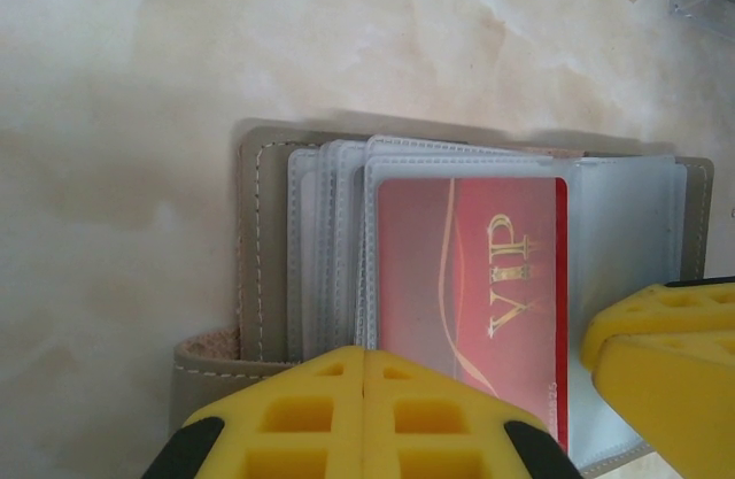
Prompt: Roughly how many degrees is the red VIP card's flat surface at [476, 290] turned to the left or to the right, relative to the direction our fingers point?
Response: 30° right

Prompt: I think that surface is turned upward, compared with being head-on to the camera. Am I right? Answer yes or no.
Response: no

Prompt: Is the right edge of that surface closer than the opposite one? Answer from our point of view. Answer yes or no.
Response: no

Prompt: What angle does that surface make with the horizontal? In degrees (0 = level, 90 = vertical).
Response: 1°

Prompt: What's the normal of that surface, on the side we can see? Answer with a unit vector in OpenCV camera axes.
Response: [0.47, 0.09, -0.88]

